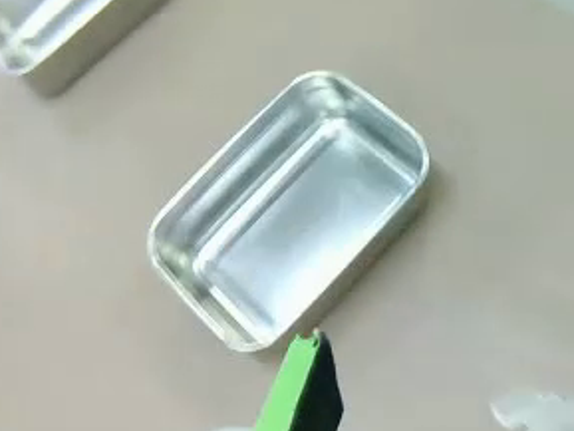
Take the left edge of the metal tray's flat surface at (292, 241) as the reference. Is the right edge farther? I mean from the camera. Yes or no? No.
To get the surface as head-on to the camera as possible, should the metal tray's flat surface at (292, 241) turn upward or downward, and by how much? Turn it down by 19 deg.
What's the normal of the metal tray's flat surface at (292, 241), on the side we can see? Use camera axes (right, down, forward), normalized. [-0.33, -0.34, -0.88]
